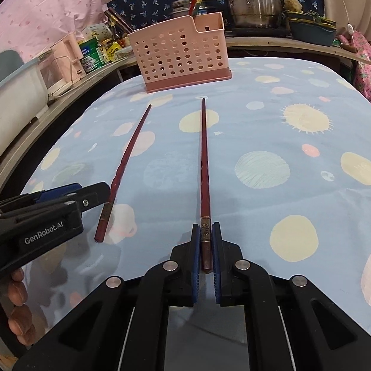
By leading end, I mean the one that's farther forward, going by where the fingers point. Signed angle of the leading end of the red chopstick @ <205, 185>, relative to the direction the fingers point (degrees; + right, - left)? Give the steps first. Ends: upper <203, 98>; lower <206, 273>
Axis, lower to upper (right, down, forward): [0.05, -0.76, 0.65]
Fingers: [0.11, -0.26, 0.96]
Result: -2
